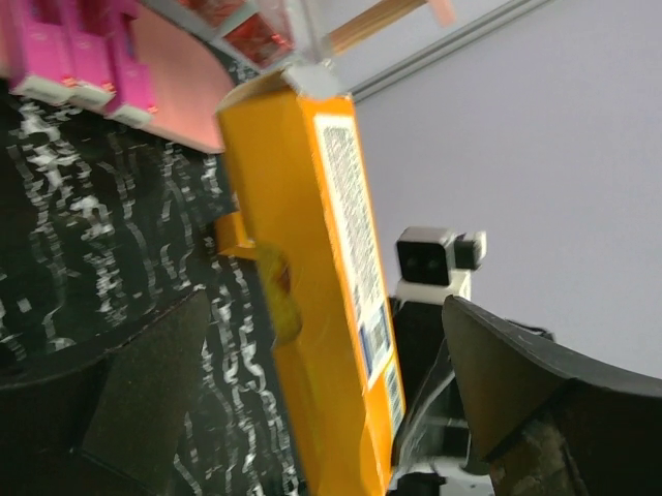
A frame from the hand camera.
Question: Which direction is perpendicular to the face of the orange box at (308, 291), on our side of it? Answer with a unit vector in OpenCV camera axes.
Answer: [-0.22, 0.24, -0.95]

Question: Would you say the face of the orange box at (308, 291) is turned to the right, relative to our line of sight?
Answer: no

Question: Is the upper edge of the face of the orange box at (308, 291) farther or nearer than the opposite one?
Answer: nearer

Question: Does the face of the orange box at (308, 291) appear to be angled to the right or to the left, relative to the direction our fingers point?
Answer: to the left

